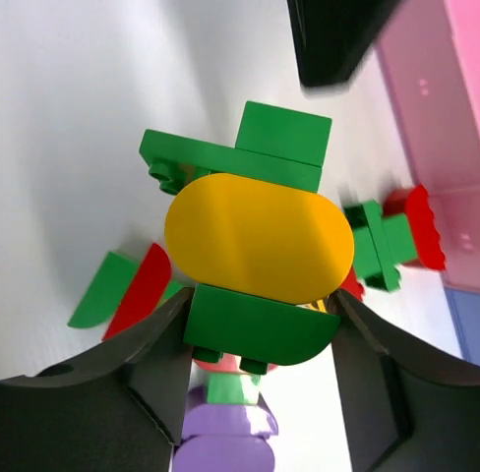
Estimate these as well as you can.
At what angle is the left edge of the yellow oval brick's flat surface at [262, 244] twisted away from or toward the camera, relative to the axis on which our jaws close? 2 degrees toward the camera.
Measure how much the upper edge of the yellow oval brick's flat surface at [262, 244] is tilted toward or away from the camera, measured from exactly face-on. 10 degrees away from the camera.
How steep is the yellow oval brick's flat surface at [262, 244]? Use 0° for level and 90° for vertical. 16 degrees.
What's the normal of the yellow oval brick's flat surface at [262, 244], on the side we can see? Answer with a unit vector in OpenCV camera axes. x=-0.04, y=-0.19, z=-0.98
